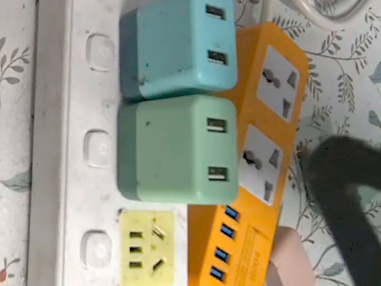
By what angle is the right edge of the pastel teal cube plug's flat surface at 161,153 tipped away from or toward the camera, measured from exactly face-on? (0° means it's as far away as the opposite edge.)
toward the camera by 42 degrees

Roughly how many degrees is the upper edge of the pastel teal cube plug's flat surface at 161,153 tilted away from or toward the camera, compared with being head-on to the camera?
away from the camera by 2 degrees

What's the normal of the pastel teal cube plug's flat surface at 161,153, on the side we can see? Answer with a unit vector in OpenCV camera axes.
(-0.63, -0.04, -0.78)

